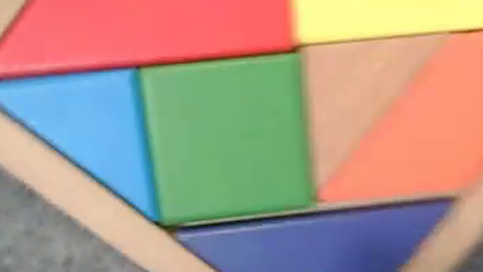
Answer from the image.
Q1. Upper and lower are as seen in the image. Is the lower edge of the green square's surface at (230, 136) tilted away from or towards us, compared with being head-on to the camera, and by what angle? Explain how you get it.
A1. Normal (right, down, forward): (-0.12, 0.11, -0.99)
Result: 6° away

